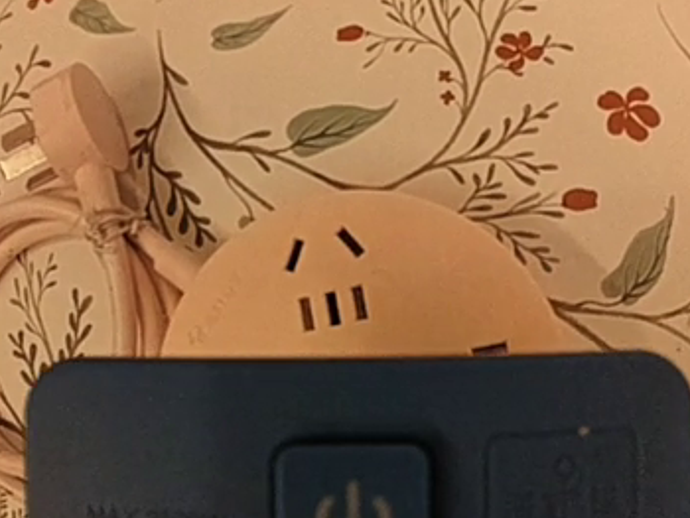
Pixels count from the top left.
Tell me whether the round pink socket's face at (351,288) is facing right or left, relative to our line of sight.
Left.
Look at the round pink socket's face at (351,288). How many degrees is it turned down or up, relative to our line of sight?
Up by 7°.
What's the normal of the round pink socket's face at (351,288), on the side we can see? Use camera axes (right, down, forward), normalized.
[-0.24, -0.16, -0.96]
